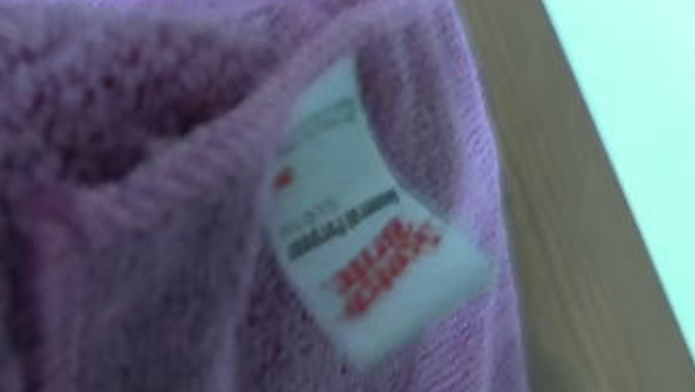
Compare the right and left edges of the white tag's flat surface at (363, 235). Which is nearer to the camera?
the left edge
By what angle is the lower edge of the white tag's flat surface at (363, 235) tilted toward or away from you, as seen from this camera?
toward me by 7°
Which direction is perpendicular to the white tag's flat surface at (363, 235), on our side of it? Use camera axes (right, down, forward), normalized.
[0.61, -0.14, -0.78]
